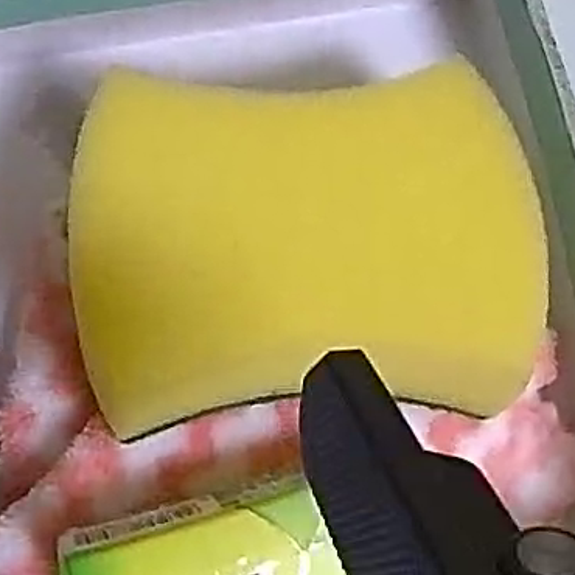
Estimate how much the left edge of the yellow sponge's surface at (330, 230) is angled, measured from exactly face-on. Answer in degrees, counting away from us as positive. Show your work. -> Normal (right, down, forward): [0.12, -0.33, -0.94]
Result: -10
